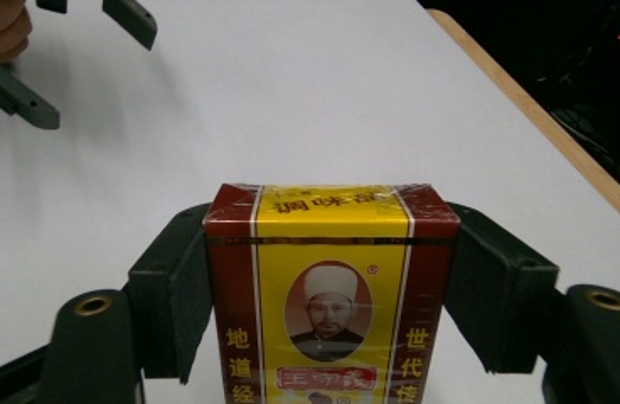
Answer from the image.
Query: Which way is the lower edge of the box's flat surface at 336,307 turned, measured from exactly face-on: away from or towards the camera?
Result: away
